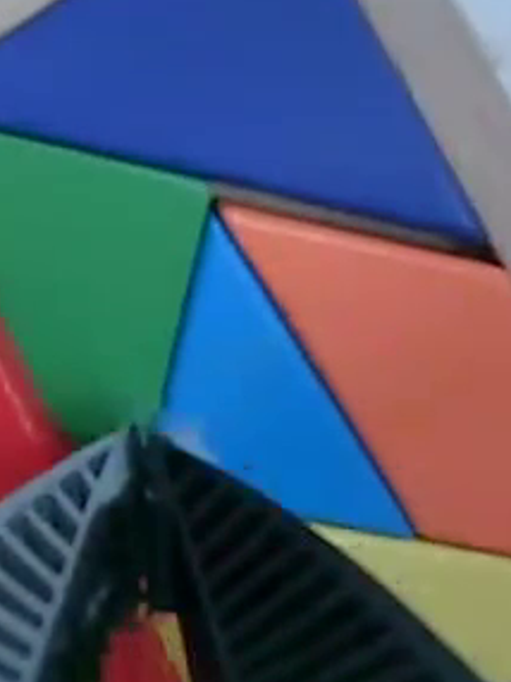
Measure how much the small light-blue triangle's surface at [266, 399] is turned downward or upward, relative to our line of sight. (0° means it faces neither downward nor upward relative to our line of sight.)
19° downward.
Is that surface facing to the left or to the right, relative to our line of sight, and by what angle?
5° to the right.
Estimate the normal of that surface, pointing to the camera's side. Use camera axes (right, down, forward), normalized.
(0.07, 0.27, -0.96)
